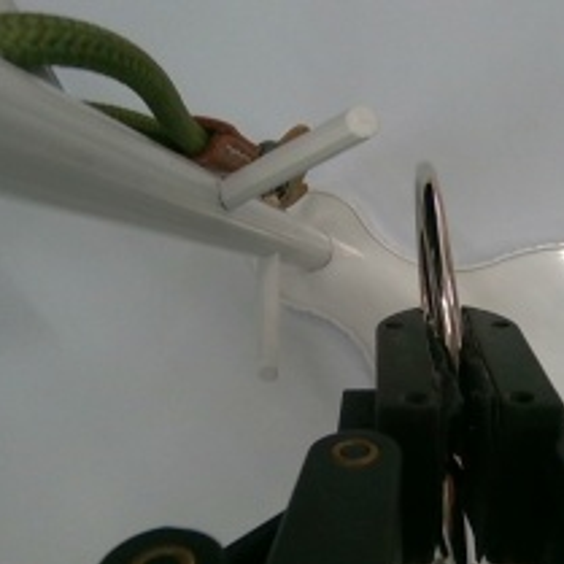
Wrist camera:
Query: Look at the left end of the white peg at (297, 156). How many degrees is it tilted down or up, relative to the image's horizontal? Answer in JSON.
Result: {"direction": "down", "degrees": 28}
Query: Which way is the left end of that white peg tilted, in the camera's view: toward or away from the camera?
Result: away
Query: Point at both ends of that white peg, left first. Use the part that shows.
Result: (219, 198) and (375, 114)
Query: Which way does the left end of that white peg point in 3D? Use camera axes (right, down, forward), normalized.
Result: (-0.62, 0.22, 0.75)
